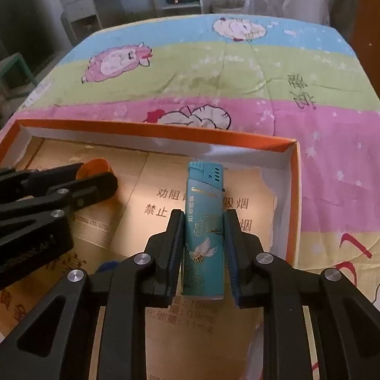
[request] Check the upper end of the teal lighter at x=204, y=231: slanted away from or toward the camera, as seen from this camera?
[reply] away
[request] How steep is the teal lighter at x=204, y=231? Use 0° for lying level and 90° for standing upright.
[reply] 0 degrees
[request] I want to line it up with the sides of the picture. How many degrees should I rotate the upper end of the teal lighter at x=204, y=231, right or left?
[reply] turn it 1 degree left
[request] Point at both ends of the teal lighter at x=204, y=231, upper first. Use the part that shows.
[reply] x=205, y=160 and x=203, y=300
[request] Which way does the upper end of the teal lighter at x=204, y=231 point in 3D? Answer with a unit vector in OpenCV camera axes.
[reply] x=0.05, y=-0.89, z=0.45
